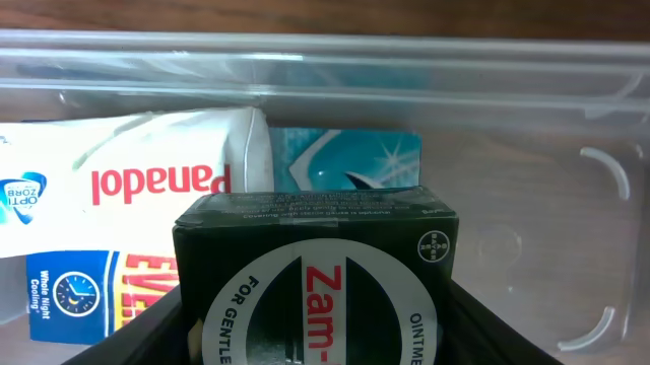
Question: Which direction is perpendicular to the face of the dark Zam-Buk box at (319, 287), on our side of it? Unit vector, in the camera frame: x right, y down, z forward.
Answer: (0.04, 0.23, -0.97)

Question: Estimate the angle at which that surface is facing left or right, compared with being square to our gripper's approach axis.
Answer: 2° right

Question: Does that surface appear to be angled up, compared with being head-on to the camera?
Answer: Nope

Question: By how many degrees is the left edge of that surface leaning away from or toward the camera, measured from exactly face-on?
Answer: 2° toward the camera

